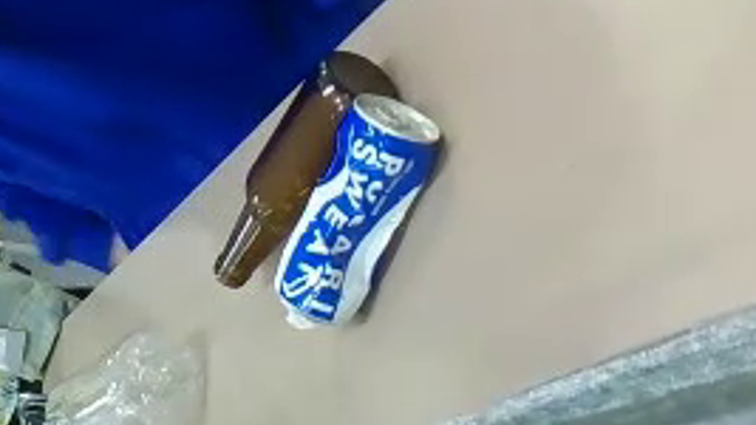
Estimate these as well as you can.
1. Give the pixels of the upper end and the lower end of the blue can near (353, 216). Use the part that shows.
(407, 104) and (300, 327)
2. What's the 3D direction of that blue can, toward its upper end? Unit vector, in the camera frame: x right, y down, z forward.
x=0.42, y=-0.84, z=-0.34
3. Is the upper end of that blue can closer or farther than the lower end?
Closer.
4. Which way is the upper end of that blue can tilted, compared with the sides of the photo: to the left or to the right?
To the right.
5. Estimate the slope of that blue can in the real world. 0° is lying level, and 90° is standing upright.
1°.
